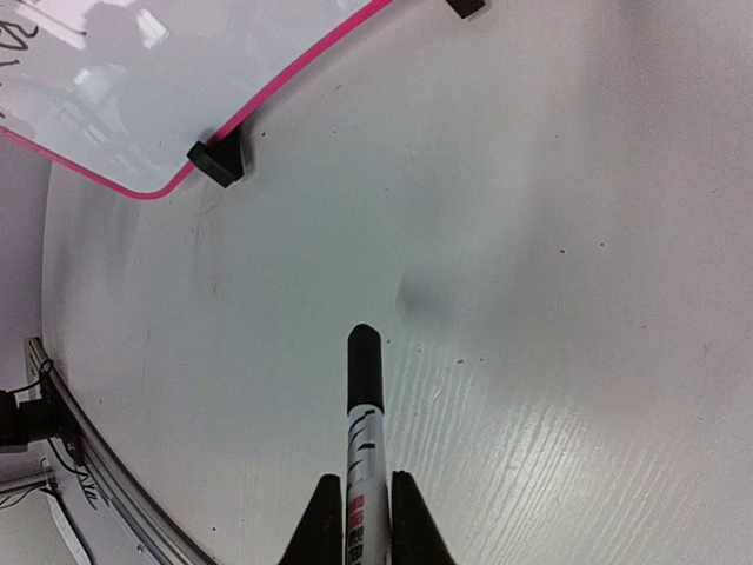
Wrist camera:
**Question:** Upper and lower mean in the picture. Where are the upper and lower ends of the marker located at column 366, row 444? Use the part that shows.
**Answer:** column 363, row 325 and column 368, row 564

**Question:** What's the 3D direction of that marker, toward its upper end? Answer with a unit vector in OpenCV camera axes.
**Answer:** [-0.04, -0.44, 0.90]

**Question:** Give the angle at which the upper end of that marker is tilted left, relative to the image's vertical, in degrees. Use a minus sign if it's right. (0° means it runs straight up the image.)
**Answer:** 1

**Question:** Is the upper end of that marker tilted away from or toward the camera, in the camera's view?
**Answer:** Away.

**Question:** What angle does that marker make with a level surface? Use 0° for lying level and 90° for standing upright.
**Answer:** 50 degrees.

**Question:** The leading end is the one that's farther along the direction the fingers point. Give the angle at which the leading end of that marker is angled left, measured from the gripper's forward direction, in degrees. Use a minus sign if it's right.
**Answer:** 1

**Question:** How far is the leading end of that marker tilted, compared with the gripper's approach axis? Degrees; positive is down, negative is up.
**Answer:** 0

